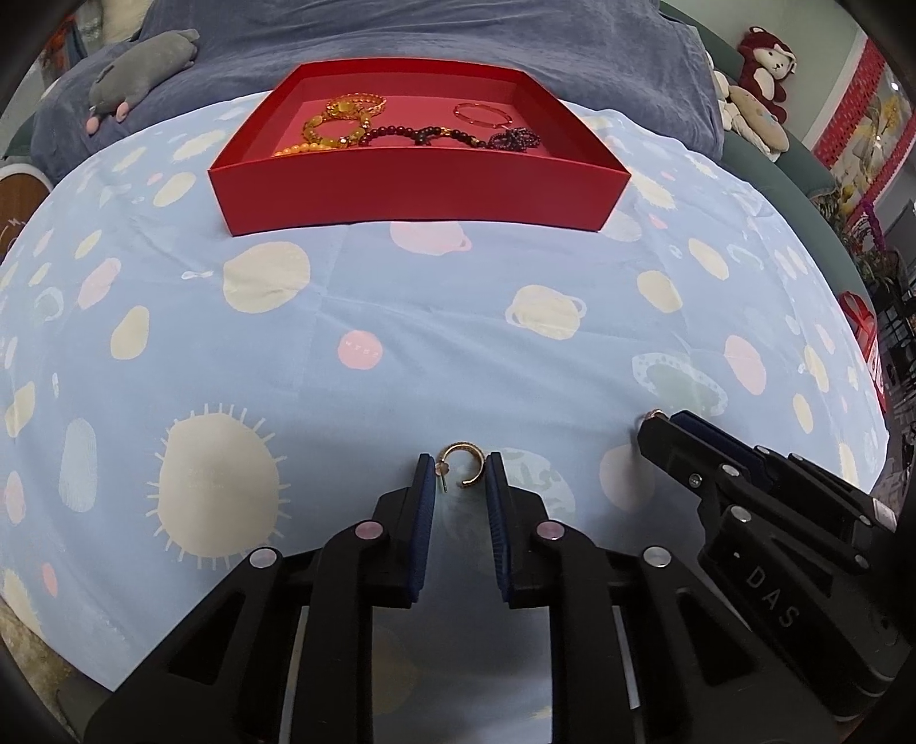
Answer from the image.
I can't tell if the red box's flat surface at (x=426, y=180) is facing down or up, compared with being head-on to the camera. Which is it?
down

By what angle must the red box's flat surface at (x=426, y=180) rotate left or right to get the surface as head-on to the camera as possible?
turn it 6° left

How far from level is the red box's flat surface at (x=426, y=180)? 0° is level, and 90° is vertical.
89°

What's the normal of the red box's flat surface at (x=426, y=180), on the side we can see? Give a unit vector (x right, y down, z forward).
[0.14, 0.89, -0.43]

